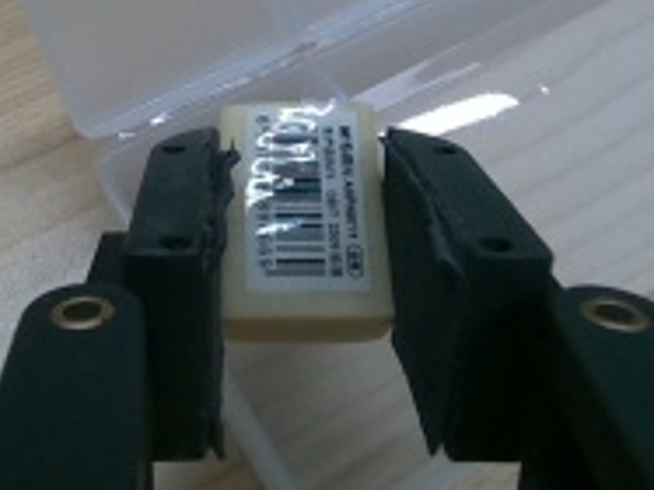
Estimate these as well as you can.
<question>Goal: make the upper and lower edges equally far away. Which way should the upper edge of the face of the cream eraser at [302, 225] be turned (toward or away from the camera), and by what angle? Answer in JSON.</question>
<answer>{"turn": "toward", "degrees": 26}</answer>
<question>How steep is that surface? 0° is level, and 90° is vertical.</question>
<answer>1°</answer>
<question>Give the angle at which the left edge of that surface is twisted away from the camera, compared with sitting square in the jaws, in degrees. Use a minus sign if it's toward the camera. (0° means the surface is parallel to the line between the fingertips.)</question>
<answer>-1</answer>
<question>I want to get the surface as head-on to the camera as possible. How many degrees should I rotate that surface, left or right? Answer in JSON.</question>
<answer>{"turn": "left", "degrees": 7}</answer>
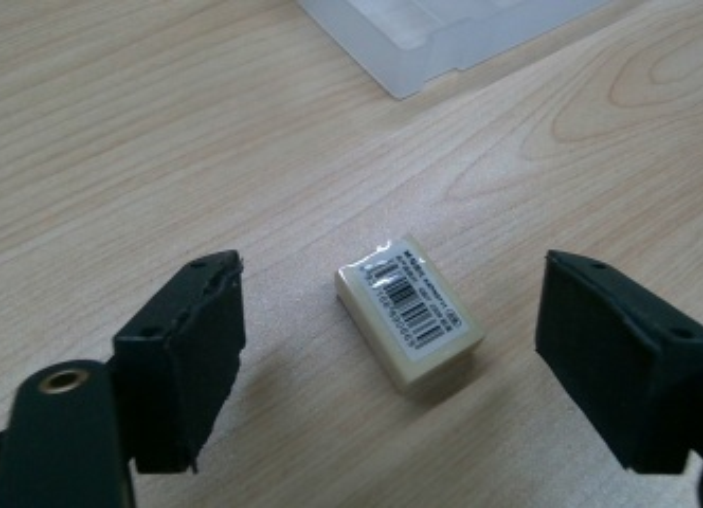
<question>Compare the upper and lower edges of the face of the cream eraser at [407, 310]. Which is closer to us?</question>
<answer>the lower edge</answer>
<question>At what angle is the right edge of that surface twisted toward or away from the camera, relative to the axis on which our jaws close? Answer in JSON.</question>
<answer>{"direction": "away", "degrees": 1}</answer>
